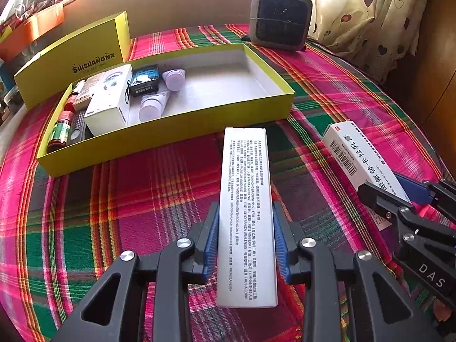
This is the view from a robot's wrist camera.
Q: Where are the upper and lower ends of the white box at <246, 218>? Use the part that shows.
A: <246, 127> and <246, 308>
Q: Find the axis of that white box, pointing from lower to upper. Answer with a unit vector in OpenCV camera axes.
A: (0.05, -0.86, 0.50)
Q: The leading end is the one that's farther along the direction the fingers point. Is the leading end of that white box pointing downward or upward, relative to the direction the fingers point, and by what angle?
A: Up by 40°
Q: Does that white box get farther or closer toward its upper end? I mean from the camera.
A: Farther
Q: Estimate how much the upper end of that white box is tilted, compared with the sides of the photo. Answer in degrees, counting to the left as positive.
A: 0
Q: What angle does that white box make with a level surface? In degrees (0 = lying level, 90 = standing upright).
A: 3°
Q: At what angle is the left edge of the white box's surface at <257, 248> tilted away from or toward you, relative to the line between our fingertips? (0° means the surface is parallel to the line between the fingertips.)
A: Away by 1°
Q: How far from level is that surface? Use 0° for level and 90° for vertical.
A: 6°
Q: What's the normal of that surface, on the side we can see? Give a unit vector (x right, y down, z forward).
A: (-0.08, -0.50, -0.86)
